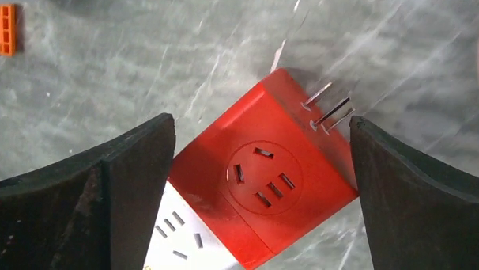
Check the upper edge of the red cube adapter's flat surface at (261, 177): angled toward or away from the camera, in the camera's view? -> Toward the camera.
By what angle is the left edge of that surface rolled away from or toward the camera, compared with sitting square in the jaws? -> 10 degrees away from the camera.
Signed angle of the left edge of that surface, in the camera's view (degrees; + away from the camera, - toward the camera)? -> 14
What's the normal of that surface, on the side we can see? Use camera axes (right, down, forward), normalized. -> (-0.27, 0.34, -0.90)
